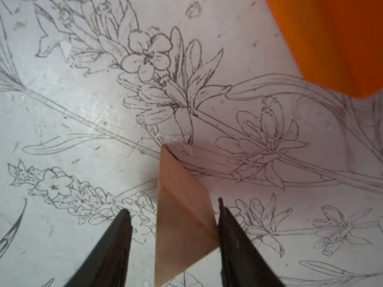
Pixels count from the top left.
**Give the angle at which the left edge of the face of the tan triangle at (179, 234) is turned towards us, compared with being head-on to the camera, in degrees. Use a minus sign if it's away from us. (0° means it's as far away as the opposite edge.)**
3

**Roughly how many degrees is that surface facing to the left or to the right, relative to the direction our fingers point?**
2° to the right.

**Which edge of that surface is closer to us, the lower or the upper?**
The upper edge.

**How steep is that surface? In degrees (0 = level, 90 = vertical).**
4°.

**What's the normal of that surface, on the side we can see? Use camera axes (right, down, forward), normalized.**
x=0.10, y=0.41, z=-0.91

